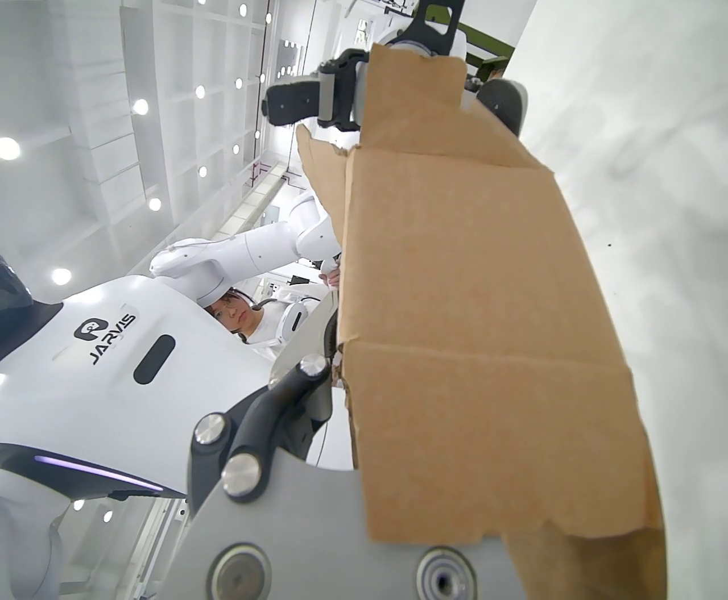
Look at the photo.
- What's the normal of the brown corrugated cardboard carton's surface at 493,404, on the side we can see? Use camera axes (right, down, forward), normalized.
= x=0.05, y=-0.35, z=-0.94
